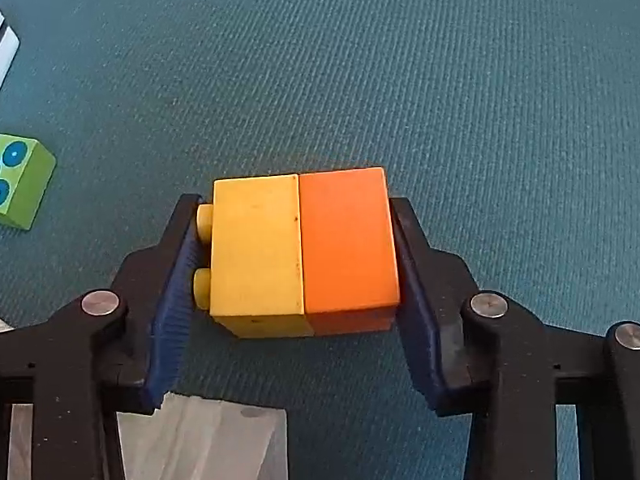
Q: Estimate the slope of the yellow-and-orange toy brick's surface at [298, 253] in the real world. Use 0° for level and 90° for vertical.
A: 1 degree
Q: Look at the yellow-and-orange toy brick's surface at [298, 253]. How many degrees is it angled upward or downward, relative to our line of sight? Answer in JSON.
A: {"direction": "up", "degrees": 17}
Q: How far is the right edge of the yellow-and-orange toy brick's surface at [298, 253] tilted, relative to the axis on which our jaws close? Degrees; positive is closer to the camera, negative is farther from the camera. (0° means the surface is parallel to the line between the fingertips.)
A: 8
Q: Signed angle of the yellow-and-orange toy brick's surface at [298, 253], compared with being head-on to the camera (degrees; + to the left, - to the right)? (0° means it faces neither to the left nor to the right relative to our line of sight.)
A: 8
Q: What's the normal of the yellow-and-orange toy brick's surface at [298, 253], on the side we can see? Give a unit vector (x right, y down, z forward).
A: x=-0.09, y=-0.32, z=-0.94
